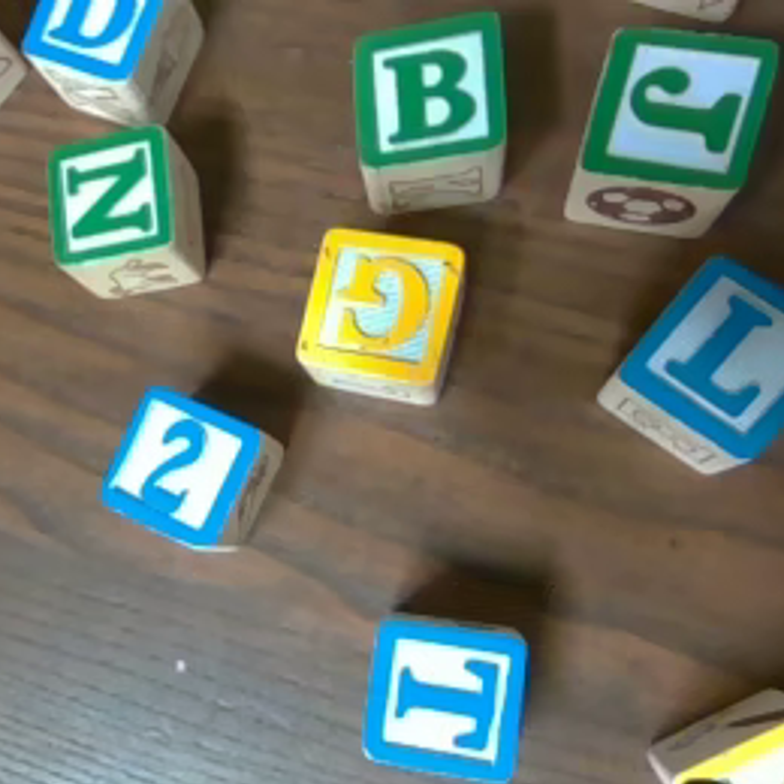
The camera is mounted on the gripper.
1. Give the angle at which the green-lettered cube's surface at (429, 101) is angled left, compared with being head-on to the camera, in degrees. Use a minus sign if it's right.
3
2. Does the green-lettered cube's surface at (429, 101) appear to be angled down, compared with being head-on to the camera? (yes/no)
no
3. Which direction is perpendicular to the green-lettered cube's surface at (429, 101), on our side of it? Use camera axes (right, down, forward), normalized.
(-0.07, -0.16, -0.98)
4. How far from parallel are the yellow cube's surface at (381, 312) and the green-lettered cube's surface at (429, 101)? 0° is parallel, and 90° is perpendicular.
0 deg
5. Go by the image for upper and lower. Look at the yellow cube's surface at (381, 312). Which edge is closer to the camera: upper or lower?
lower
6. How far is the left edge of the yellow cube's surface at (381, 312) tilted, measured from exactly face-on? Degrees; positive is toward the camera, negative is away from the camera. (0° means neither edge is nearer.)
-5
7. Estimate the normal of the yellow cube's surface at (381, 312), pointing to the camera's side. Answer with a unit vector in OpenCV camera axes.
(-0.06, -0.16, -0.98)
